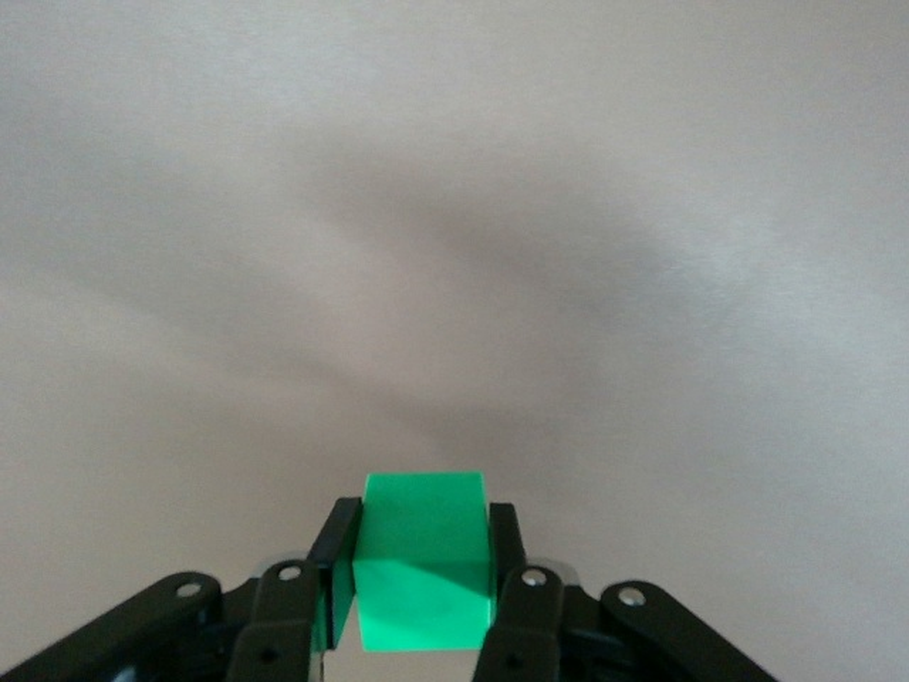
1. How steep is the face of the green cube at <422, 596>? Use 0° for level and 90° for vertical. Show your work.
Normal (right, down, forward): [-0.01, 0.35, -0.94]
Up: [0.04, 0.36, -0.93]
Result: 3 deg
